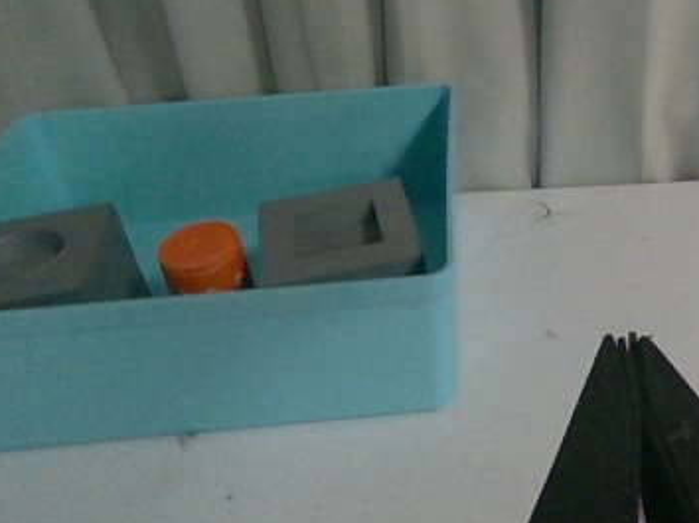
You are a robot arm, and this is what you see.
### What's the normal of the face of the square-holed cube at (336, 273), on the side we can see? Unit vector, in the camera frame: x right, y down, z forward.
(-0.15, -0.79, -0.59)

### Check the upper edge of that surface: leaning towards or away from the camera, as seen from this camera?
Away.

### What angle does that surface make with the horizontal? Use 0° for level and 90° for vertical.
0 deg.

